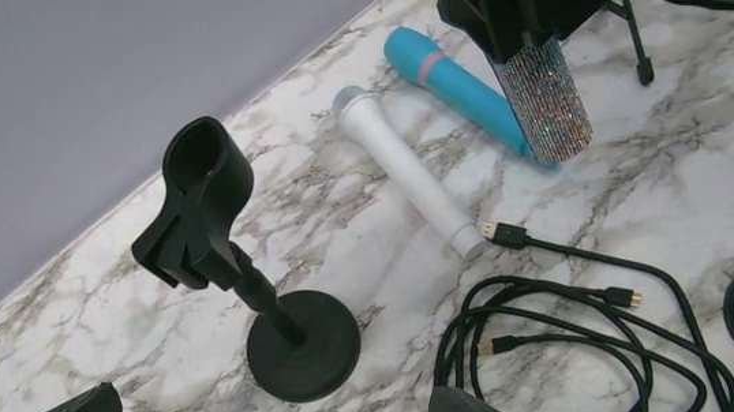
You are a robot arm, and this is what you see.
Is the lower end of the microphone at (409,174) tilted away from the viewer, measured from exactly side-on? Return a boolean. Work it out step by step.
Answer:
Ends: lower (476,254); upper (339,91)
Axis, upper to lower (right, down, forward): (0.53, 0.68, -0.51)
Result: false
